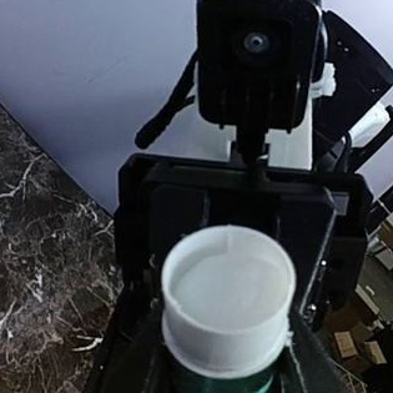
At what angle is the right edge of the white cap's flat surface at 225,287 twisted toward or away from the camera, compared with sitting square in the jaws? 2 degrees away
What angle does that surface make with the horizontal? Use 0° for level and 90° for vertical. 55 degrees
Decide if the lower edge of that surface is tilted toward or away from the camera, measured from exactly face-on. toward
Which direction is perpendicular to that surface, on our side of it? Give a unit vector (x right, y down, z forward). (-0.02, -0.48, -0.87)
